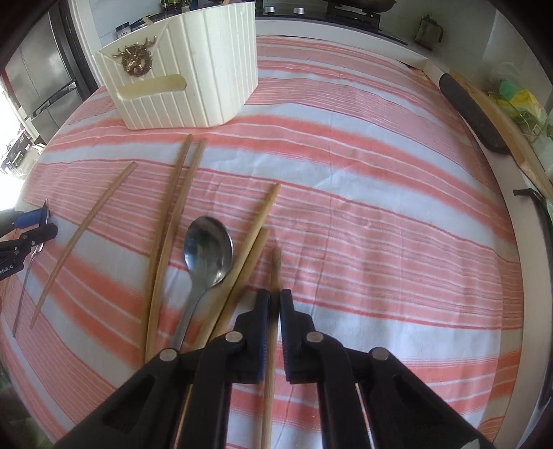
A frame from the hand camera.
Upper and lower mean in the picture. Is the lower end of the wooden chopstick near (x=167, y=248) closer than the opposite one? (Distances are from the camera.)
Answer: Yes
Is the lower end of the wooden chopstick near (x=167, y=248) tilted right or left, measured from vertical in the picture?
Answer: Left
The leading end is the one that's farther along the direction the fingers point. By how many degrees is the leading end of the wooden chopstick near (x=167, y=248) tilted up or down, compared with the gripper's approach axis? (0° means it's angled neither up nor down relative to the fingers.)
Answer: 53 degrees up
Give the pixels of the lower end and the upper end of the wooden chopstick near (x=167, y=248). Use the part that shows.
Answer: (x=149, y=362) and (x=205, y=139)
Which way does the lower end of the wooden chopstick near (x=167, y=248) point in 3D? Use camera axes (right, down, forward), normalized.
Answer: [-0.09, 0.89, -0.44]
